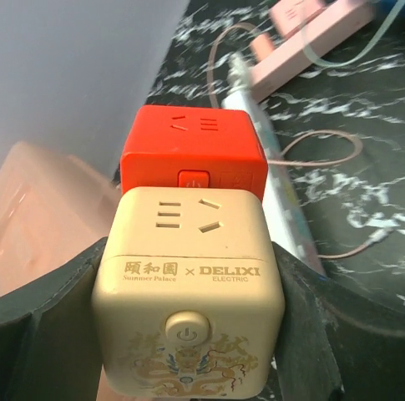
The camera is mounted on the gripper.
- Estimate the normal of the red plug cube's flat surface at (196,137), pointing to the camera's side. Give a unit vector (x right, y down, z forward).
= x=0.07, y=-0.82, z=-0.57
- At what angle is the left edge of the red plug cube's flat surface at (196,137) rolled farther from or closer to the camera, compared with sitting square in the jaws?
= Closer by 3 degrees
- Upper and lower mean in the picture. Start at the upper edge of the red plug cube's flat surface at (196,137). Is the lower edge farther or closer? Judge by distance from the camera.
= Closer
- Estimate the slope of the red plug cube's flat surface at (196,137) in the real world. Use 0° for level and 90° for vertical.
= 51 degrees
